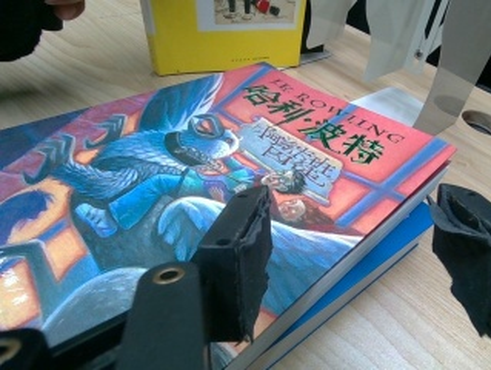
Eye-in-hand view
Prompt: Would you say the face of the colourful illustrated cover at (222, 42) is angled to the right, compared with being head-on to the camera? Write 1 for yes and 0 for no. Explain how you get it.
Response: Normal (right, down, forward): x=0.34, y=0.66, z=-0.67
Result: 1

